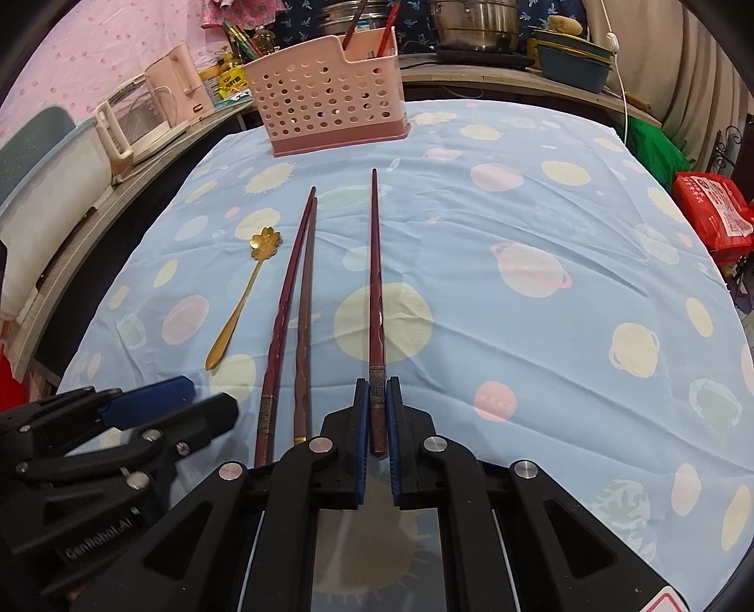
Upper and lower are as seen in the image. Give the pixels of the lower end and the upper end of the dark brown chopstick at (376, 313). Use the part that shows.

(379, 457) and (374, 169)

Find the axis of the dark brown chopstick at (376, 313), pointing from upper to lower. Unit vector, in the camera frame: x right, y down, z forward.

x=0.02, y=0.78, z=-0.62

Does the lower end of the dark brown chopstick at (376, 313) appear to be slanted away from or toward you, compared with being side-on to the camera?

Toward.

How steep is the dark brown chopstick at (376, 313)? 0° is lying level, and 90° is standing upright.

2 deg.

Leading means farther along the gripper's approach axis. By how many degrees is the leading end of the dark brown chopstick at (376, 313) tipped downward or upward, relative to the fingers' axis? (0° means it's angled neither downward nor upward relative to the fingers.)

Up by 39 deg.

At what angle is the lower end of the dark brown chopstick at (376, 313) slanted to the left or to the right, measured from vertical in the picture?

Right by 1 deg.

